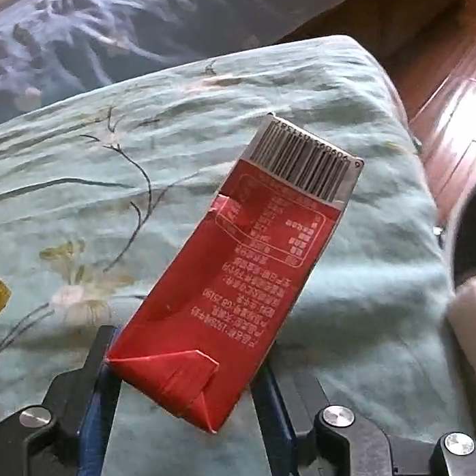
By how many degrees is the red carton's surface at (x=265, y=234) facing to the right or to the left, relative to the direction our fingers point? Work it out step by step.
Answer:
Normal (right, down, forward): x=-0.13, y=-0.35, z=-0.93
Fingers: x=-0.13, y=-0.28, z=0.95
Result: 19° left
